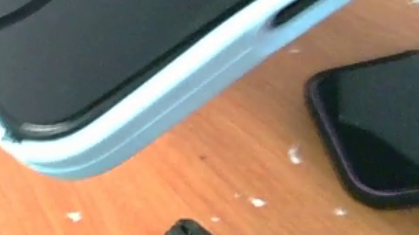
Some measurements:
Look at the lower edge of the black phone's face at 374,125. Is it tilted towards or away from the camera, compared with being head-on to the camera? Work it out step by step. Normal (right, down, forward): x=-0.14, y=-0.58, z=-0.80
Result: Towards.
